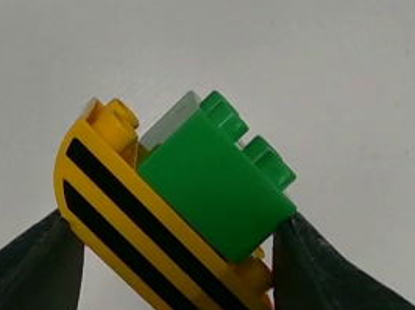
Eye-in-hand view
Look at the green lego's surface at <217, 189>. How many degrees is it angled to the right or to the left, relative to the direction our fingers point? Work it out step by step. Normal (right, down, forward): [0.05, 0.24, -0.97]
Fingers: [-0.01, -0.77, 0.63]
Result: 2 degrees right
